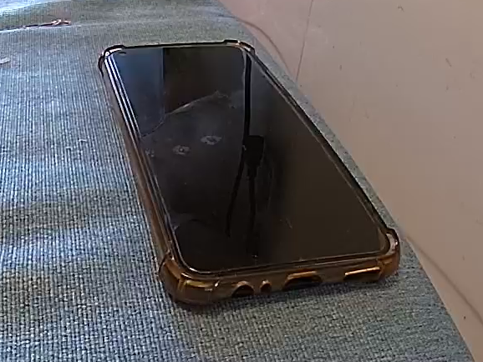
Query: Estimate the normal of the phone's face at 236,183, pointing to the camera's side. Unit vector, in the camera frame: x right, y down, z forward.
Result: x=0.14, y=-0.77, z=-0.62
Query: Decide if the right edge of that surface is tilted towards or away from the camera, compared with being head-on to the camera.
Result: Away
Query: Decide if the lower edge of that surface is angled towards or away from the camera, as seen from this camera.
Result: Towards
